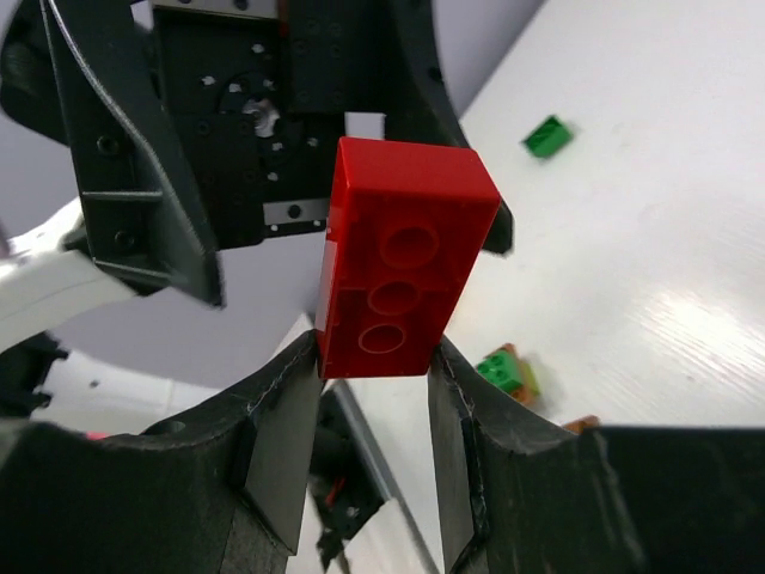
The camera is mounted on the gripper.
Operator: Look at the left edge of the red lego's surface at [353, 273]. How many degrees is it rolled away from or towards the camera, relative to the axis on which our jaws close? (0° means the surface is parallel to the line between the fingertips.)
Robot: 9° towards
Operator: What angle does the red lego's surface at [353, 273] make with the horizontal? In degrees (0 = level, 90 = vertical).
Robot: 90°
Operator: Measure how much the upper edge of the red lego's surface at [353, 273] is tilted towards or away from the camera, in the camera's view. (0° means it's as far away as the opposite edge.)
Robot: 43° towards
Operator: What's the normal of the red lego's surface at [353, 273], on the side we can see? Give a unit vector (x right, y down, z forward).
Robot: (0.14, 0.70, -0.70)
